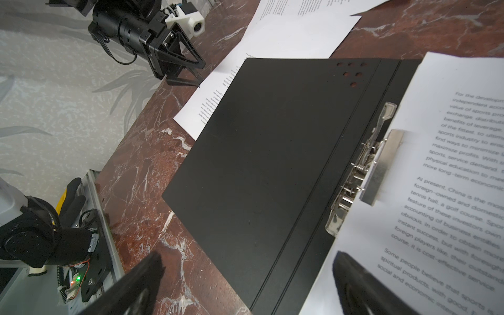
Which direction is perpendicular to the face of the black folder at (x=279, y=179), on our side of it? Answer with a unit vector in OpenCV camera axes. [-0.48, -0.43, -0.77]
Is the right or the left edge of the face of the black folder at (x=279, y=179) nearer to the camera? the right edge
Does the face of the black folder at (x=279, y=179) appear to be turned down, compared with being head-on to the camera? no
